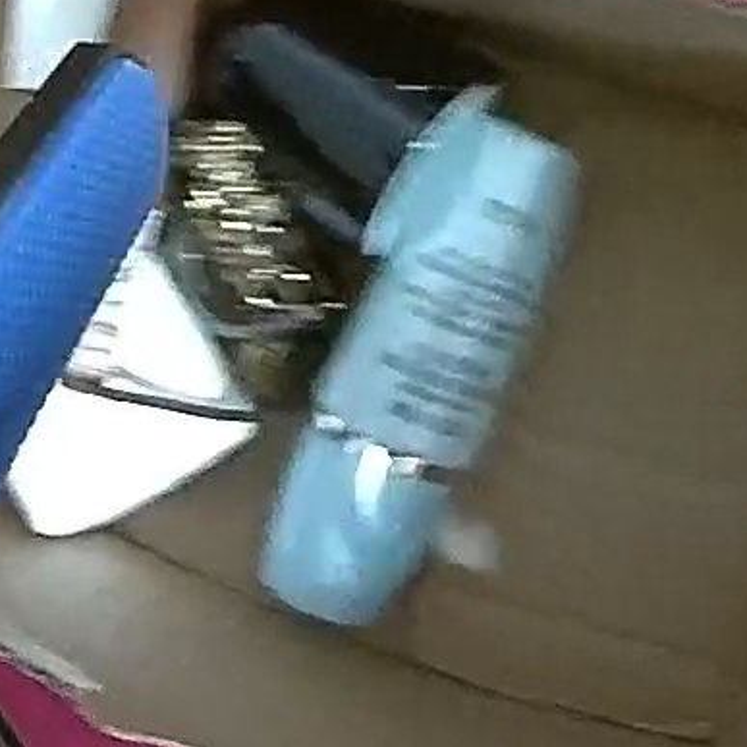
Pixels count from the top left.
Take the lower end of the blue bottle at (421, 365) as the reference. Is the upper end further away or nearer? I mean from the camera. nearer
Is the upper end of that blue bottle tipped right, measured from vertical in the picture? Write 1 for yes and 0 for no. 1
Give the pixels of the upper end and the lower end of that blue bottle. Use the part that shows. (528, 104) and (314, 621)
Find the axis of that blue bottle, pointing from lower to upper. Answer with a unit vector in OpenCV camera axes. [0.38, -0.91, -0.16]
